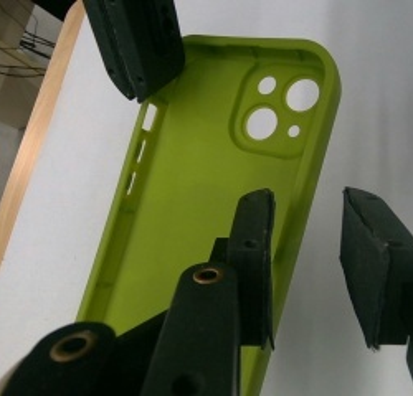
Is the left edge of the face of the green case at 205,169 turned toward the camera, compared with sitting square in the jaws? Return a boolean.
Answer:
false
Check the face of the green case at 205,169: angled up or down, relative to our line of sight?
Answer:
up
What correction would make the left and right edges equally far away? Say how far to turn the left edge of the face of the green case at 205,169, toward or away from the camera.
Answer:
turn it toward the camera by 31 degrees
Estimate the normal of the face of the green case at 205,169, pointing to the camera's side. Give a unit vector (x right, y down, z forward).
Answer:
(-0.51, -0.14, -0.85)
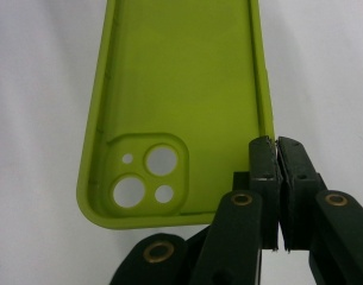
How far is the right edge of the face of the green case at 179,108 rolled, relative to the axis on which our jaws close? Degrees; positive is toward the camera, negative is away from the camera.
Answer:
-7
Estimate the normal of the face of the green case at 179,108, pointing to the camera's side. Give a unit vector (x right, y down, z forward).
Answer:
(-0.13, -0.32, -0.94)
